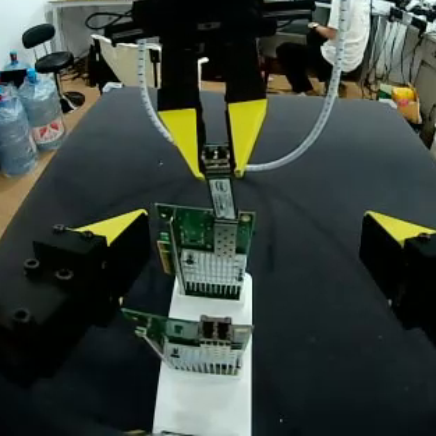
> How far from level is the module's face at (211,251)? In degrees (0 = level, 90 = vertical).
86 degrees.
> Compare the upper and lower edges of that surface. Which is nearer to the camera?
The upper edge.
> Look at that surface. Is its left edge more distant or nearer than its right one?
More distant.
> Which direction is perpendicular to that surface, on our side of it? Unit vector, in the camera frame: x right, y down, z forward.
(-0.13, 0.72, -0.68)
